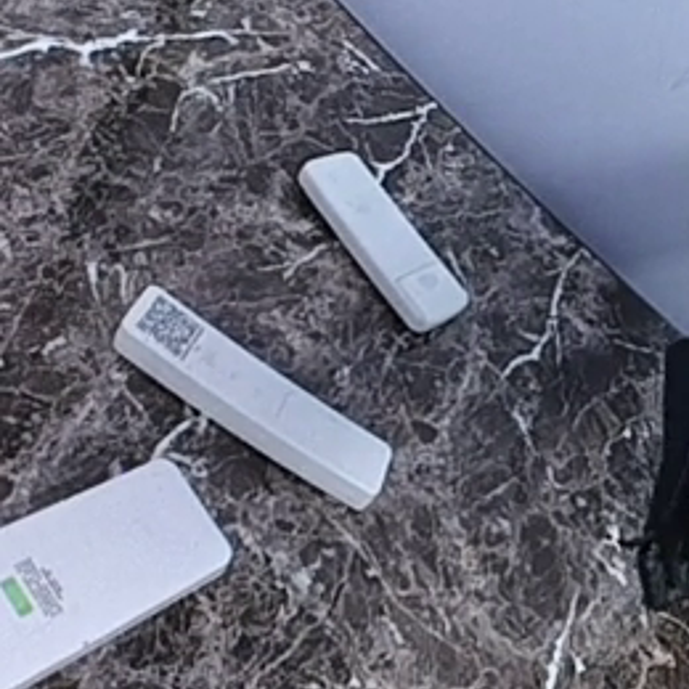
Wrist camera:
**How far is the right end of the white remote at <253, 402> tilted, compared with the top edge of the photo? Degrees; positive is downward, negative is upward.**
35

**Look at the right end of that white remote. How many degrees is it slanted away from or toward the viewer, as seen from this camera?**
Away from the viewer by 2°.

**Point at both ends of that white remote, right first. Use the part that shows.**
<381, 486> and <129, 309>

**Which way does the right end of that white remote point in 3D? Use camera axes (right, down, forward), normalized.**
[0.83, 0.55, 0.08]

